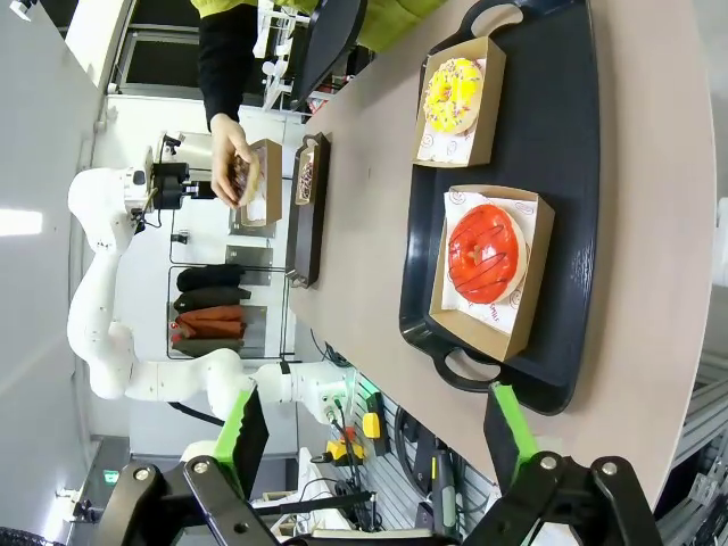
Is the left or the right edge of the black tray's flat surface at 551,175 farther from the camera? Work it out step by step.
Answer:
Normal (right, down, forward): x=-0.91, y=-0.06, z=-0.40
Result: the left edge
